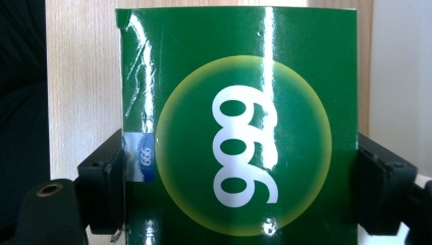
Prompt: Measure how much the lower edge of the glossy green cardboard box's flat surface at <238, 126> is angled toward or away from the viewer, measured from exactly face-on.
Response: away by 4 degrees

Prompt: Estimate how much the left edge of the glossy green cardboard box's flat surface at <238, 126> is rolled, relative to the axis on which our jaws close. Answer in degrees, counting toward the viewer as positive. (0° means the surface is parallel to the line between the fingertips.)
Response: 1

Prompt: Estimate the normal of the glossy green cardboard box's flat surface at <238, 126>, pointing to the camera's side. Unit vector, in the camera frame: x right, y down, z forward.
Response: [0.03, 0.06, -1.00]

